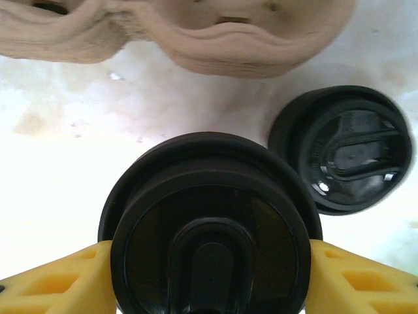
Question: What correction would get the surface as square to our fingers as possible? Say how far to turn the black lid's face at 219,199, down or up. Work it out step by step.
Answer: Normal (right, down, forward): [0.03, 0.13, -0.99]
Fingers: [0.00, -0.43, 0.91]
Result: turn it down by 18 deg

